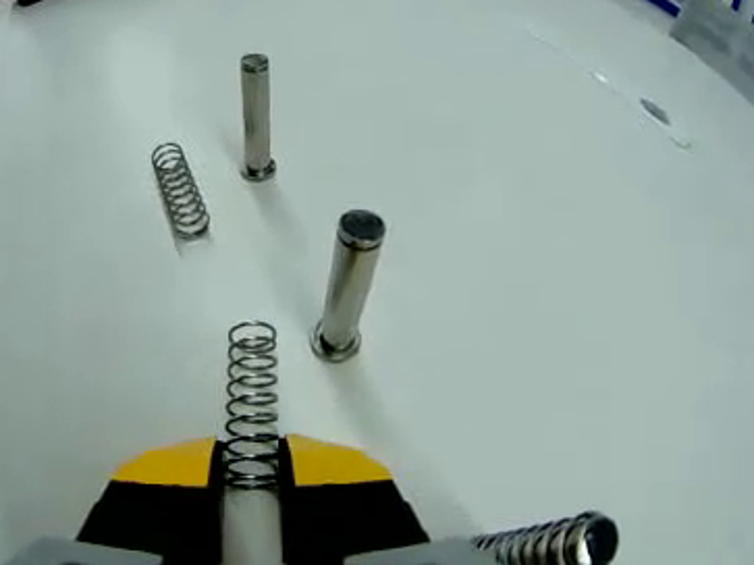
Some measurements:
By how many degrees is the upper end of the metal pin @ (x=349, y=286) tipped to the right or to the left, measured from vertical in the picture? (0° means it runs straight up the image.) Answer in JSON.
{"direction": "right", "degrees": 13}

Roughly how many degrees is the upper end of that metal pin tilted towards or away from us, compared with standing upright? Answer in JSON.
{"direction": "towards", "degrees": 1}

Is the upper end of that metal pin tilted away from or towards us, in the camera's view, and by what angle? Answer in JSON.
{"direction": "towards", "degrees": 56}

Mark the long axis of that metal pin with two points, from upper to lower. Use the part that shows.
(x=365, y=210) and (x=331, y=361)

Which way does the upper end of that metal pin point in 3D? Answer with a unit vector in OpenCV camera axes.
x=0.18, y=-0.58, z=-0.79

